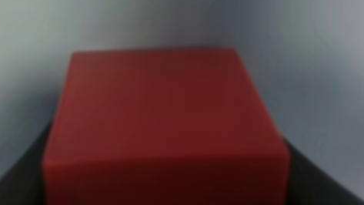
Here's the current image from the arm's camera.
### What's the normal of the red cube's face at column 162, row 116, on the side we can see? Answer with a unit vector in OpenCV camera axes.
(0.06, -0.75, -0.66)

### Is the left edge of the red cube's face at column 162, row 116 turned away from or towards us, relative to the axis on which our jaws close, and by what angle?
0°

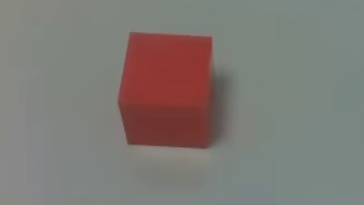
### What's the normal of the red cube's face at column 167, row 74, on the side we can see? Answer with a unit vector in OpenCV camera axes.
(-0.04, -0.56, -0.83)

